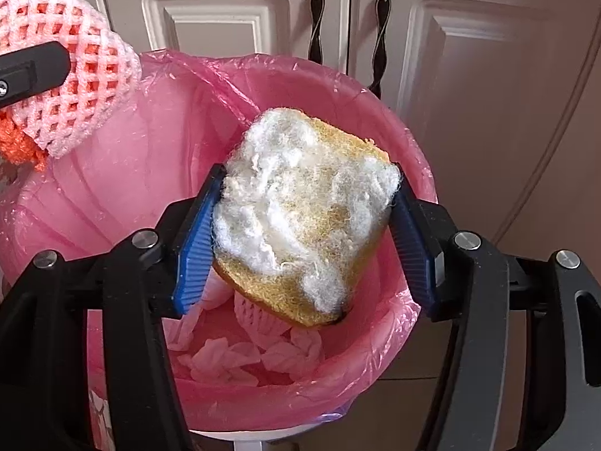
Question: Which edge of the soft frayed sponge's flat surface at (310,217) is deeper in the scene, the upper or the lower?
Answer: The upper edge.

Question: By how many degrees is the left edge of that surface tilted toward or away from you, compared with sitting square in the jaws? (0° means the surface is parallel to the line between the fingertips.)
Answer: Toward me by 2°.

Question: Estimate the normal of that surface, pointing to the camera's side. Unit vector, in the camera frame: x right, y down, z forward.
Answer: [0.02, -0.26, -0.97]

